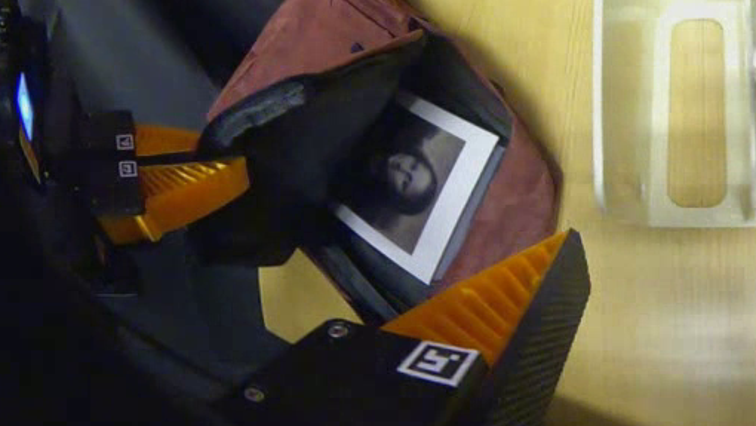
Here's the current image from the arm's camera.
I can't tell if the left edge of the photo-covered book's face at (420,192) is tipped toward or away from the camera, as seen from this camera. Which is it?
away
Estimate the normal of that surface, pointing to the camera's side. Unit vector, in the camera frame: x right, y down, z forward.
(-0.67, -0.04, -0.74)
